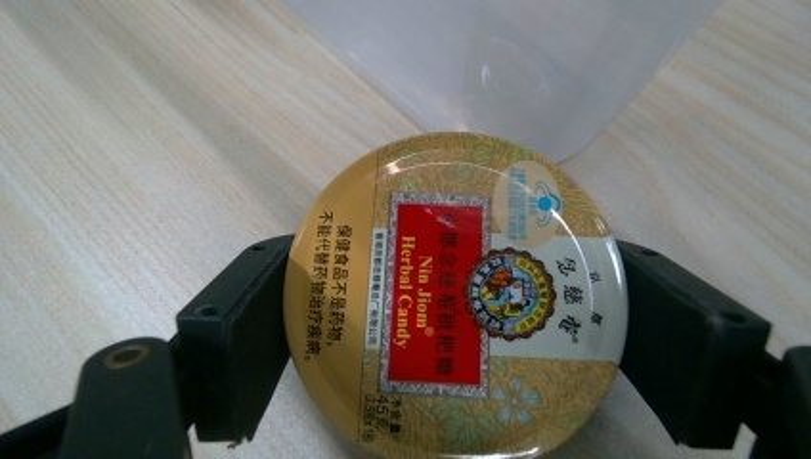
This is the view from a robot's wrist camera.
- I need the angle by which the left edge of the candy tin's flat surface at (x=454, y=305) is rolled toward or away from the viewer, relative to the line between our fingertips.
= 3° away
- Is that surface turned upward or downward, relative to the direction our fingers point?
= up
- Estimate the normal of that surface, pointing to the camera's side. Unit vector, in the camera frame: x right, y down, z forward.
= (-0.04, -0.23, -0.97)
